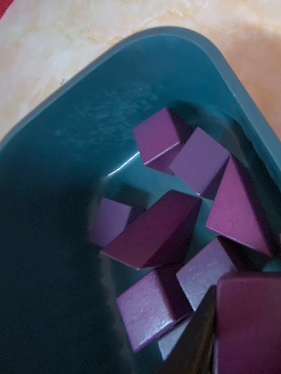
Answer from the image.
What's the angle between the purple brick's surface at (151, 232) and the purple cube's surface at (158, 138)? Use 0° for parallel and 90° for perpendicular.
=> 38°
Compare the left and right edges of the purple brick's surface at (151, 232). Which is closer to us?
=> right
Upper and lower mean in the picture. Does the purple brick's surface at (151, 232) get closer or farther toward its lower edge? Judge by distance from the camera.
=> closer
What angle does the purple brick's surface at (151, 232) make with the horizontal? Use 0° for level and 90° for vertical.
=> 38°
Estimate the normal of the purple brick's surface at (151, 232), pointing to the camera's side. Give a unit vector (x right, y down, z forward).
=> [-0.29, -0.73, -0.62]
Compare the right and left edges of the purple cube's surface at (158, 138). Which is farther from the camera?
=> left
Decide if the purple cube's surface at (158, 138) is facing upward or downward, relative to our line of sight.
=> up
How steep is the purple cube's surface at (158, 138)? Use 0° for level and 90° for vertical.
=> 2°
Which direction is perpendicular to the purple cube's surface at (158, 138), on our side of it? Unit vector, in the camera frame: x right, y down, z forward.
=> [-0.63, -0.18, -0.76]
